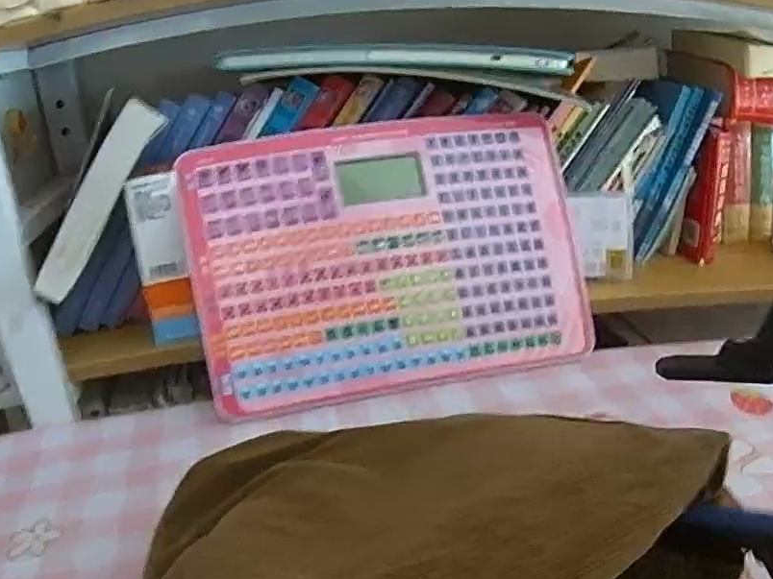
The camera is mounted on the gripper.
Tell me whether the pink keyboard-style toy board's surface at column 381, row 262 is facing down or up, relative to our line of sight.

Up

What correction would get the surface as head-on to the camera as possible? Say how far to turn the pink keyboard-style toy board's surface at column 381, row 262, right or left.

Turn it 12 degrees left

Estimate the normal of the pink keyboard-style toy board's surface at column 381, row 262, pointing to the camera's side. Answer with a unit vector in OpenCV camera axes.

[0.21, -0.13, -0.97]

